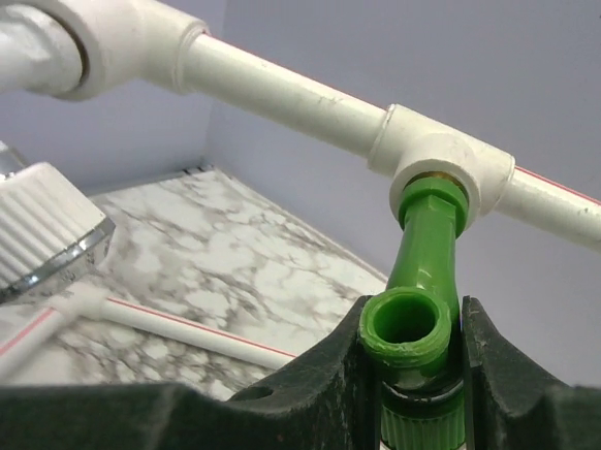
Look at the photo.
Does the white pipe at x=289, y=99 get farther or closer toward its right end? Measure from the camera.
closer
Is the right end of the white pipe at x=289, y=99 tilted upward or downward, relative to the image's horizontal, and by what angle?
down by 23 degrees
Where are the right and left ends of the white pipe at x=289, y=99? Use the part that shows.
x=377, y=136 and x=185, y=56
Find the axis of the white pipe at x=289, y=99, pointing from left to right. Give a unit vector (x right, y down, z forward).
(0.93, 0.35, -0.13)
